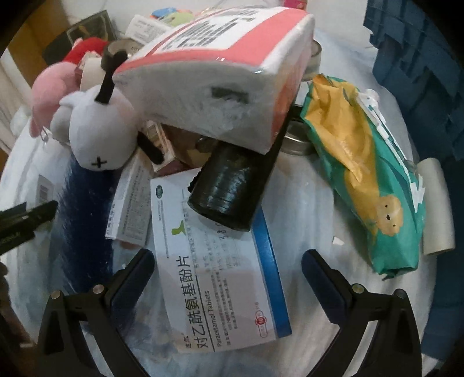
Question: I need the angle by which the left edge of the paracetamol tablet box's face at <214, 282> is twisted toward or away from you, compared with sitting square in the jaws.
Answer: away by 3°

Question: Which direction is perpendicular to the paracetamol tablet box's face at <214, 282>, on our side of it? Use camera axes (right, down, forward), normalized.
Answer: [-0.03, -0.41, -0.91]

